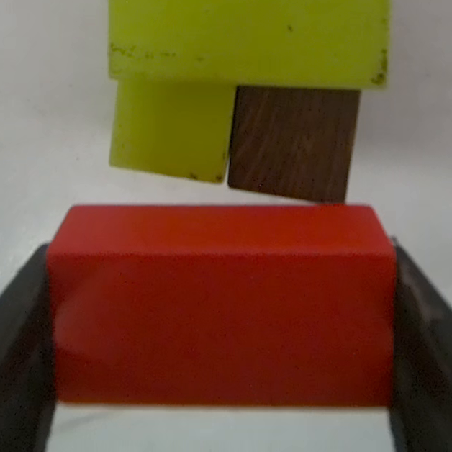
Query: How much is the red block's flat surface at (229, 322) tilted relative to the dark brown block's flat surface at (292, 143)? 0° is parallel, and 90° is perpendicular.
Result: 4°
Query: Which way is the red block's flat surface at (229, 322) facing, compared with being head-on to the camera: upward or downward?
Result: downward
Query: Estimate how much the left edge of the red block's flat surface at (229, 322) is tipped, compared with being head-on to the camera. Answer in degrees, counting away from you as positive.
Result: 1
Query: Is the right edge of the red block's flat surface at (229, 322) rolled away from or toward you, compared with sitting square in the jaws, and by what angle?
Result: 2° toward me
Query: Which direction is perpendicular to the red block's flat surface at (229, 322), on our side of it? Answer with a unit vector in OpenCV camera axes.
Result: [-0.01, 0.52, -0.86]
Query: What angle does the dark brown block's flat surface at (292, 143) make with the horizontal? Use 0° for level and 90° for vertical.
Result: 0°
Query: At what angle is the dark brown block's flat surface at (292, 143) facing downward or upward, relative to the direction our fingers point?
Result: 23° upward
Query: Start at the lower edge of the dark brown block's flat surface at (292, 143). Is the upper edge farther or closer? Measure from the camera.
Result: closer
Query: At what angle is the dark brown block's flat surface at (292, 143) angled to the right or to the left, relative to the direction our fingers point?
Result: 4° to the left
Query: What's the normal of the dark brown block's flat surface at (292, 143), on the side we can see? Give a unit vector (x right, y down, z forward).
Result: [-0.04, 0.46, -0.89]
